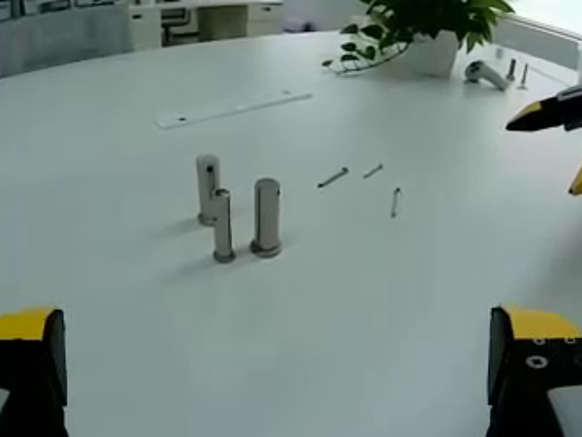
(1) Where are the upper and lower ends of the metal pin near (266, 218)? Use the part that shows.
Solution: (267, 179) and (266, 257)
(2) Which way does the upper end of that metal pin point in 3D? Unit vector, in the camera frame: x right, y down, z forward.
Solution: (0.05, -0.81, -0.58)
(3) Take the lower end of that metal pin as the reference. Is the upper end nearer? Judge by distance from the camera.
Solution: Yes.
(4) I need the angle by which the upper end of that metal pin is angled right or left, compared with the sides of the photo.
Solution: Right by 1°.
